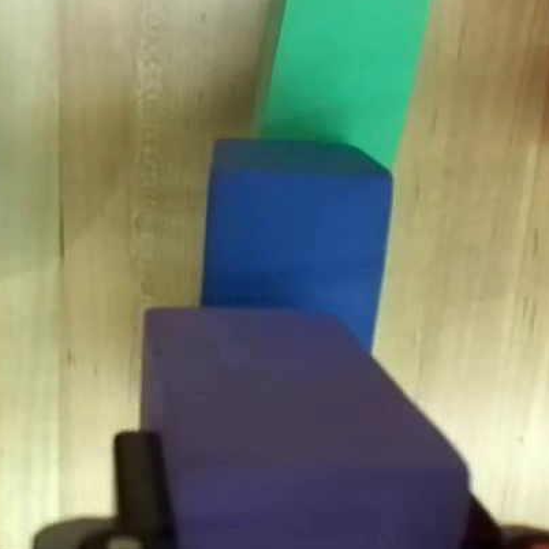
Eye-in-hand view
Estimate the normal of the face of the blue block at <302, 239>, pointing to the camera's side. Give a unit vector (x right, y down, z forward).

[0.05, 0.21, -0.98]

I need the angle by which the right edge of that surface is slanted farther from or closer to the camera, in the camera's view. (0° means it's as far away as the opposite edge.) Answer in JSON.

{"direction": "farther", "degrees": 4}

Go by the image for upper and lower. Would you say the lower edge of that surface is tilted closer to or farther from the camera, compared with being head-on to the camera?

Farther.

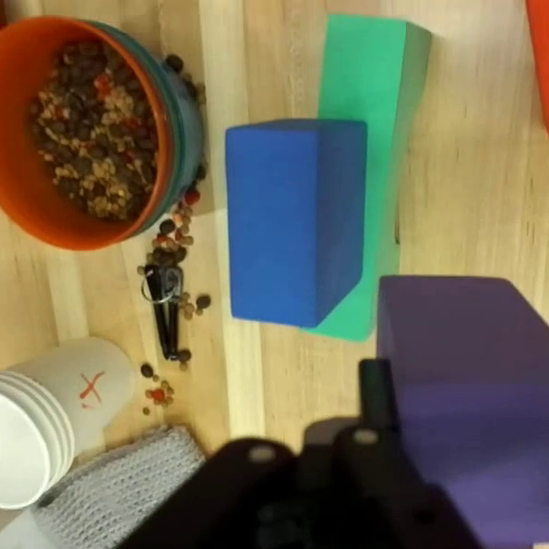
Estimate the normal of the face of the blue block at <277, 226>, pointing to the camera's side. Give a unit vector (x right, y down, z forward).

[-0.36, 0.26, -0.89]

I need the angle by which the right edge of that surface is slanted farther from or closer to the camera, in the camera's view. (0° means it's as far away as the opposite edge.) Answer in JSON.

{"direction": "closer", "degrees": 22}

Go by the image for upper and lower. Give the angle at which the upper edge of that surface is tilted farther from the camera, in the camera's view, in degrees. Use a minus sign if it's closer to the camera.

-12

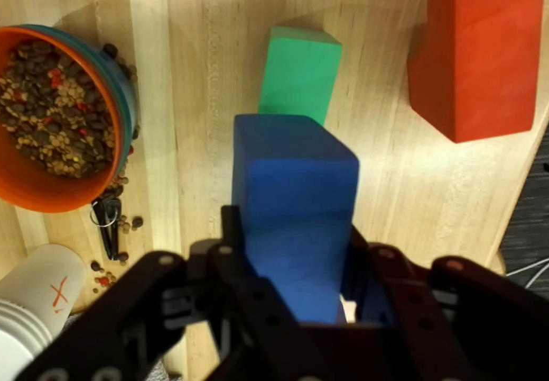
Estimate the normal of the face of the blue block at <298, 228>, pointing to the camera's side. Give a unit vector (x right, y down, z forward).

[0.12, 0.38, -0.92]

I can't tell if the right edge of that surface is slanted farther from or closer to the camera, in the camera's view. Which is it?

Farther.

